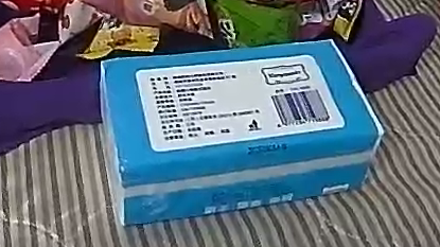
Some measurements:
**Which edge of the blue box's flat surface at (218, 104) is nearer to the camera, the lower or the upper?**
lower

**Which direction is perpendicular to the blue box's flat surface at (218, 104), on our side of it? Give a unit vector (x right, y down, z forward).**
x=0.10, y=-0.65, z=-0.75

